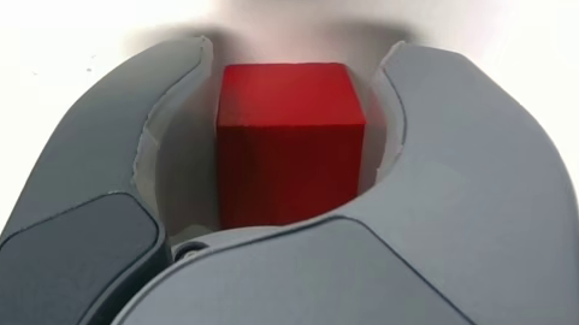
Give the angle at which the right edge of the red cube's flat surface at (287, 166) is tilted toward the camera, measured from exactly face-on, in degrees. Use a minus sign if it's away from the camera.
-5

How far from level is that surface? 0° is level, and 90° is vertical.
6°

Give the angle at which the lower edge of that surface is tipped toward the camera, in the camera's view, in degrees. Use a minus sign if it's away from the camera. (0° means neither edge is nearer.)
-30

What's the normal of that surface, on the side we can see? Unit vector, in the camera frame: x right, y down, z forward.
x=0.08, y=0.50, z=-0.86

